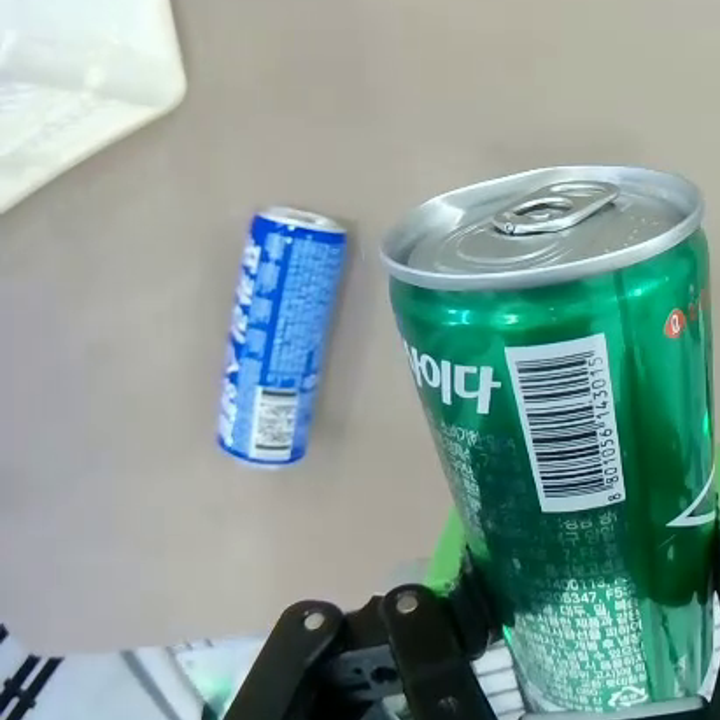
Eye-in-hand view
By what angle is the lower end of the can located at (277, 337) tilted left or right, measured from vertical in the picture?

left by 9 degrees

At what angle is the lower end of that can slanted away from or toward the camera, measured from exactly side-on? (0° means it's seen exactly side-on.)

away from the camera by 16 degrees

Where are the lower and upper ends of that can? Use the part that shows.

(261, 466) and (301, 210)

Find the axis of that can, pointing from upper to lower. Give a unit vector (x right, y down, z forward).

[-0.18, 0.94, 0.28]

